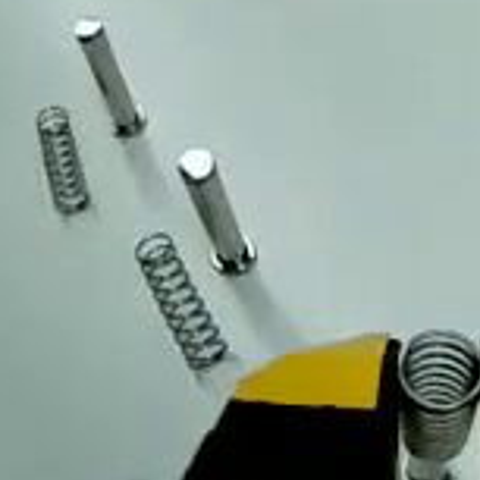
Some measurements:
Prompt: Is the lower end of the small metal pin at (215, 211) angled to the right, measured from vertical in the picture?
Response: Yes

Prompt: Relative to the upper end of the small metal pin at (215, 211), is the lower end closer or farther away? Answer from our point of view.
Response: Farther away

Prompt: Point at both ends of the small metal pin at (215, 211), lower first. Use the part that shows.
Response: (242, 273) and (190, 150)

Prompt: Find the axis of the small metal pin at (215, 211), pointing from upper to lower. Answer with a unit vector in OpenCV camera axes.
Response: [0.20, 0.51, 0.84]

